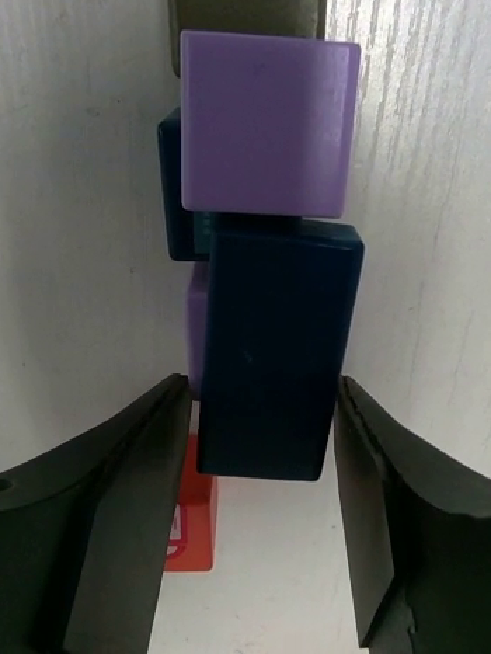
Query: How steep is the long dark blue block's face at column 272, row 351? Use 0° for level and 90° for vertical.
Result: 1°.
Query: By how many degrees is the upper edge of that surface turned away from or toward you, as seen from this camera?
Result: 29° toward me.
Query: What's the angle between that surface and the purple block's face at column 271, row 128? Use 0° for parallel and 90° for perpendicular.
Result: 5°.
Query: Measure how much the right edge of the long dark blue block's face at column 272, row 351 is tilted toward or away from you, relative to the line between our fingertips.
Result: 2° away from me.
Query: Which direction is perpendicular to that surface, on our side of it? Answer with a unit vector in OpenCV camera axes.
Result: (-0.02, 0.44, -0.90)
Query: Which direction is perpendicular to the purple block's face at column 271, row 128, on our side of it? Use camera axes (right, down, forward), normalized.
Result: (-0.06, 0.38, -0.92)
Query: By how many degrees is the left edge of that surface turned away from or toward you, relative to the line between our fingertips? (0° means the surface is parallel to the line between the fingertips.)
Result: 0°.
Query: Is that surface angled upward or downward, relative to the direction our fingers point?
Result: Upward.
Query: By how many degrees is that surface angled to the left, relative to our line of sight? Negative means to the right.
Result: 1
